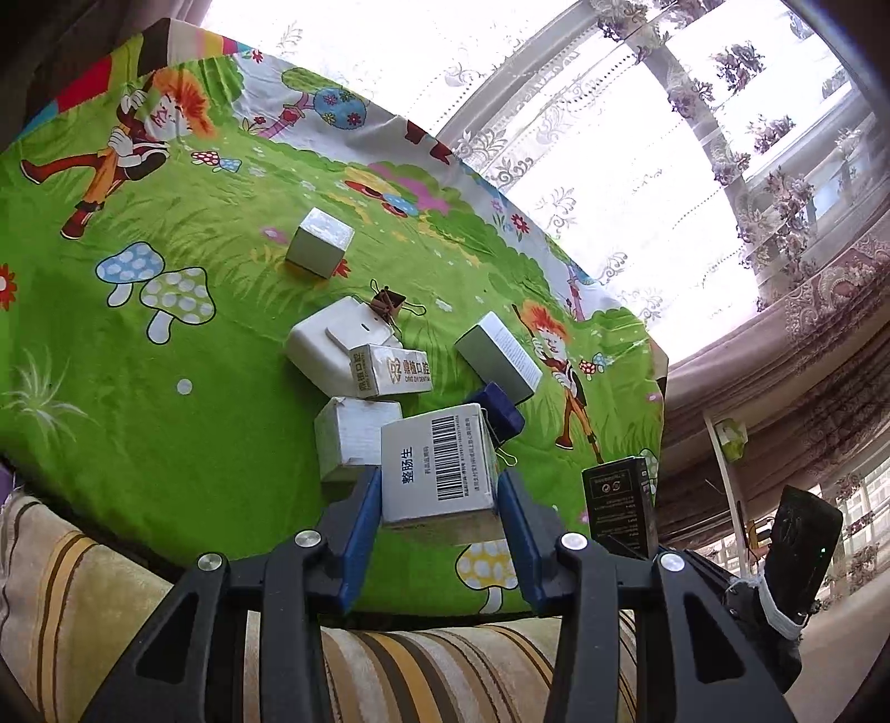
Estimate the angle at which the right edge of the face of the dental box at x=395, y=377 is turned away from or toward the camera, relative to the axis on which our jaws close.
64° away from the camera

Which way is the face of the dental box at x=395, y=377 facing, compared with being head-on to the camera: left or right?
Right

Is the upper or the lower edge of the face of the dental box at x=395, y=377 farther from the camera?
The upper edge

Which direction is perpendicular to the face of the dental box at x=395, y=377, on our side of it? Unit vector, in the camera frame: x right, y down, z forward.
(0.91, -0.23, -0.34)

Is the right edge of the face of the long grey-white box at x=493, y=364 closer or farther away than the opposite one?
Closer

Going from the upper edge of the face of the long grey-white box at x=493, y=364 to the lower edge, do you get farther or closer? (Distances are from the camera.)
Farther

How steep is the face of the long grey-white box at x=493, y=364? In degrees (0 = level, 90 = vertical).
88°

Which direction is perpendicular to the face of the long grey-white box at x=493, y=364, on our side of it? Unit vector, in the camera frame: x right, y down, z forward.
(-0.41, 0.41, -0.82)

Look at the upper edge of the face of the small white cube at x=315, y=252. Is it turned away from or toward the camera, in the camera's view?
Toward the camera

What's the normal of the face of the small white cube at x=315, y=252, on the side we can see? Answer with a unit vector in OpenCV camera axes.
(0.02, 0.72, -0.69)

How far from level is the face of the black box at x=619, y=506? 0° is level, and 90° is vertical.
82°

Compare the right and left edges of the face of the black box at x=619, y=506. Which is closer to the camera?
The right edge

